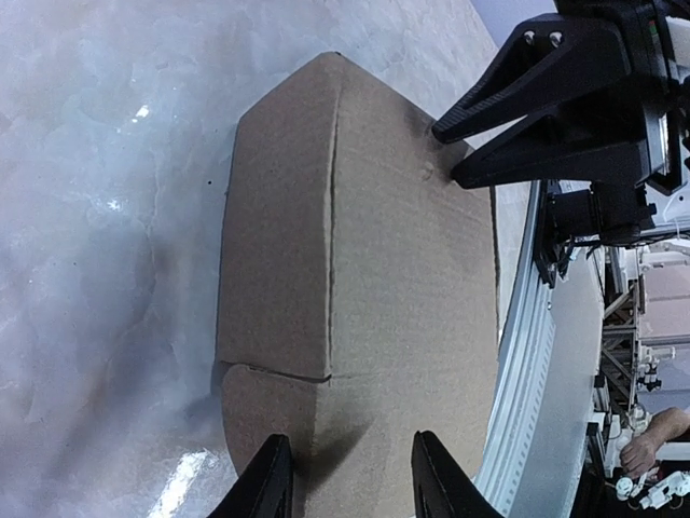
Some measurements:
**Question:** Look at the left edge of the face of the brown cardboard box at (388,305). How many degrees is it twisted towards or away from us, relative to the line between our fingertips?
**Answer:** towards us by 43°

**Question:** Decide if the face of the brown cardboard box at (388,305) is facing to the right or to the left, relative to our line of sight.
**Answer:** to the right

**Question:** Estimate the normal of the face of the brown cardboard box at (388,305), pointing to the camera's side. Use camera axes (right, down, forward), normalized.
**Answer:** x=0.68, y=-0.11, z=-0.73

